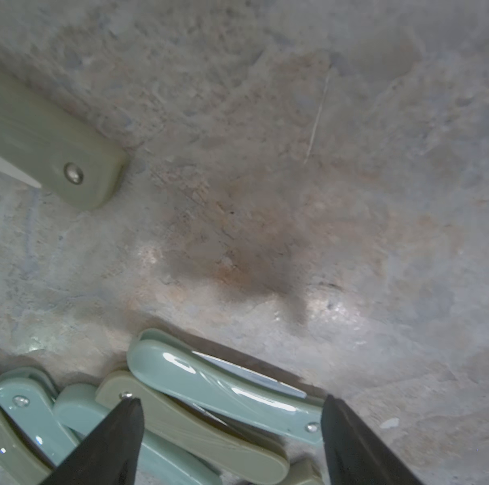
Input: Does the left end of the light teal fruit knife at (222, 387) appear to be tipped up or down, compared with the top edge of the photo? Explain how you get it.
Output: Ends: left (128, 350); right (324, 427)
Result: Up
